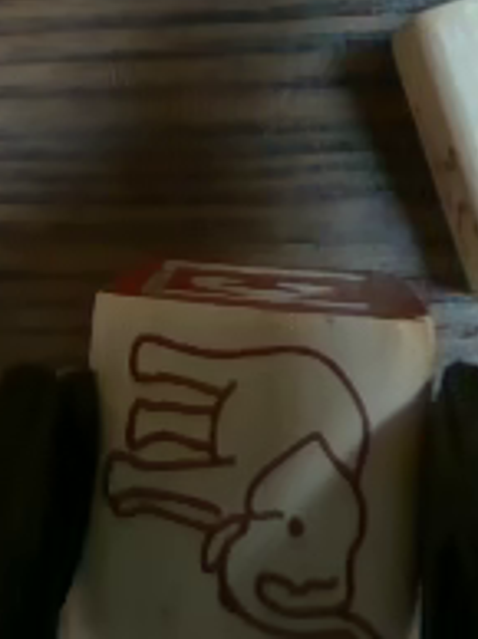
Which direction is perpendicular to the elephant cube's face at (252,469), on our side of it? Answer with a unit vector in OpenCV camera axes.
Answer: [-0.09, 0.19, -0.98]
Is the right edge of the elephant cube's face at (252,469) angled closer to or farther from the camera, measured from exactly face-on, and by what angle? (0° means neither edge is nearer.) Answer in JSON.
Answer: {"direction": "closer", "degrees": 5}
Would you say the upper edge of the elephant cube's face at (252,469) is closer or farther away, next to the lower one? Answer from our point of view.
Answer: closer
